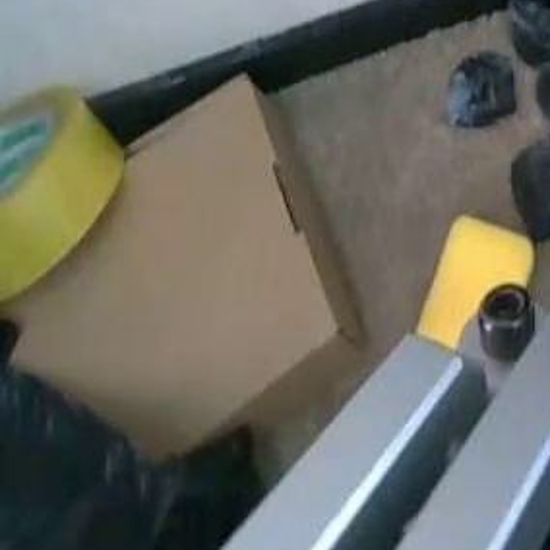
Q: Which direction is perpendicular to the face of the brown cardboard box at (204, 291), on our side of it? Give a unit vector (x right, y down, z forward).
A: x=-0.39, y=-0.32, z=-0.87
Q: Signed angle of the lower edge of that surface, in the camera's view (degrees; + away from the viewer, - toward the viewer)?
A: -20
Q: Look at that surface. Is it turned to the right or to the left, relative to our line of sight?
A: Left
